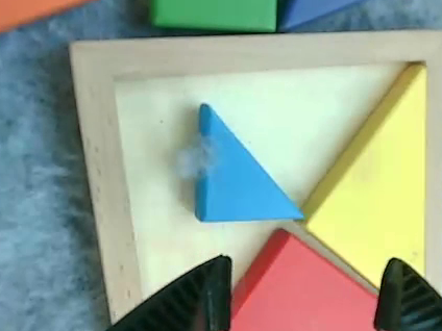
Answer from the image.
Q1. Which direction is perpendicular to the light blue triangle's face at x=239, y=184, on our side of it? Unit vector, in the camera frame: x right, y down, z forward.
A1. x=0.33, y=0.13, z=-0.93

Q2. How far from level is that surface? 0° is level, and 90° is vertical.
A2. 1 degree.

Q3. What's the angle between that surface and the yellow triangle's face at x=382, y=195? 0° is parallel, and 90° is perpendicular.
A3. 1 degree.

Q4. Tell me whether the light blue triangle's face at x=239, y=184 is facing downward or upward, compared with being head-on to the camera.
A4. Down.

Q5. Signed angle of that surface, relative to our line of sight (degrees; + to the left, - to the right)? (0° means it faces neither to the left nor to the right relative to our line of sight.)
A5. -22

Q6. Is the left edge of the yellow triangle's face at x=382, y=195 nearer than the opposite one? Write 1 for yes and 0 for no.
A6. 1

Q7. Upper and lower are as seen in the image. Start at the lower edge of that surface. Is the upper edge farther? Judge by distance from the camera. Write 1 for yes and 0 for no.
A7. 0

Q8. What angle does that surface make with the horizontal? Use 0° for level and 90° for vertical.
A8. 1 degree.

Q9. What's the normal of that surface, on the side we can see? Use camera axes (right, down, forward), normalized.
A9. x=0.34, y=0.15, z=-0.93

